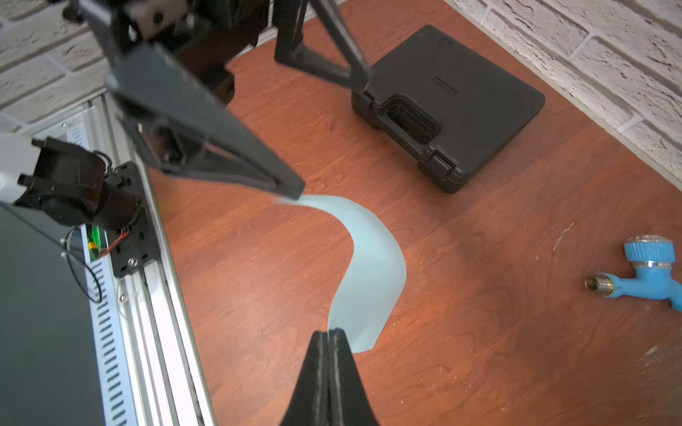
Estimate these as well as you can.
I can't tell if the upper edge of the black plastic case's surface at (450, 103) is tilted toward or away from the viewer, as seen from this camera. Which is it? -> away
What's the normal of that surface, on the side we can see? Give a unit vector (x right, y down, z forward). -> x=-0.06, y=-0.34, z=-0.94
